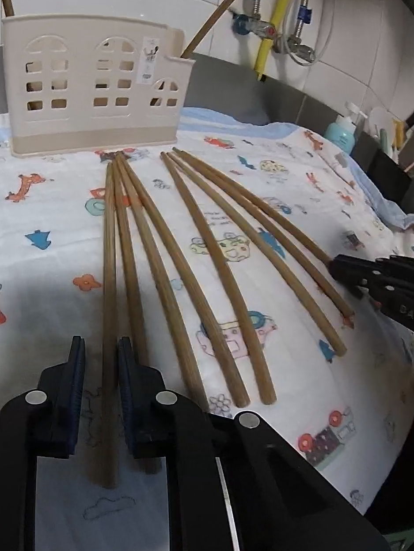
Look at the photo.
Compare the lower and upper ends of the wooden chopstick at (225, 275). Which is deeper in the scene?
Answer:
Upper
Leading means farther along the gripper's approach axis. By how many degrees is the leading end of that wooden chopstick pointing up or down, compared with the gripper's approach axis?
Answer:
38 degrees up
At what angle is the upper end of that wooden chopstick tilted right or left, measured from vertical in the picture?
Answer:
24 degrees left
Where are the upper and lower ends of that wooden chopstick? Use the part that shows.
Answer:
(161, 153) and (271, 404)
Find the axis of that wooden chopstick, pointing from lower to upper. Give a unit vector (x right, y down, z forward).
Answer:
x=-0.33, y=-0.80, z=0.51
